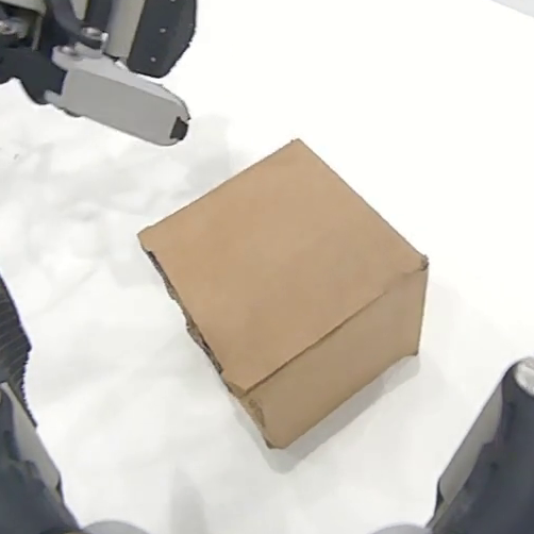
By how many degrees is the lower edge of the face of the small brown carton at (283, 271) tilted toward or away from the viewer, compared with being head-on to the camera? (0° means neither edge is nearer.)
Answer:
29 deg toward
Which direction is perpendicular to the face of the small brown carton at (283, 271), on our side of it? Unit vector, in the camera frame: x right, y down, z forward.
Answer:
(-0.14, -0.49, -0.86)
